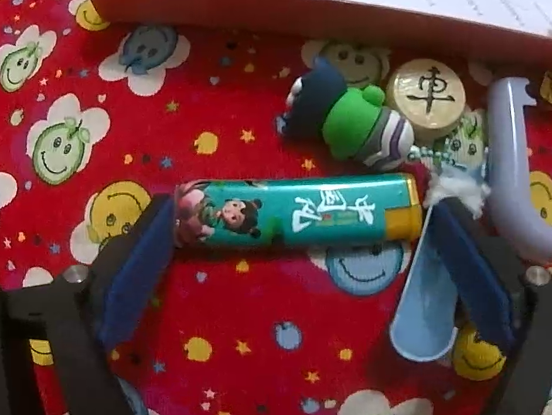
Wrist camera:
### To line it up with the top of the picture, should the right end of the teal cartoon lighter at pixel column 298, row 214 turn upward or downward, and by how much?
Turn it 2 degrees down

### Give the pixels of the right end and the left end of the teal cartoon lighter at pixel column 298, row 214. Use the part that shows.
column 421, row 204 and column 175, row 214

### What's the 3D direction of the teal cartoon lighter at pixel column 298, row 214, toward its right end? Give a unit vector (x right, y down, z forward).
[1.00, -0.03, -0.04]

